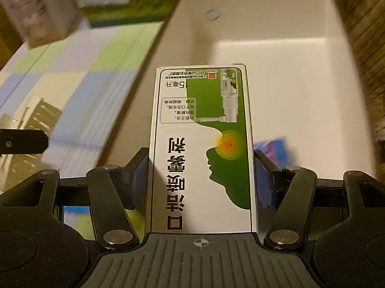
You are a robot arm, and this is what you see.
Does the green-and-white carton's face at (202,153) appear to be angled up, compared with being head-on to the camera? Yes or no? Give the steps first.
Normal (right, down, forward): (-0.08, -0.36, -0.93)
Result: Yes
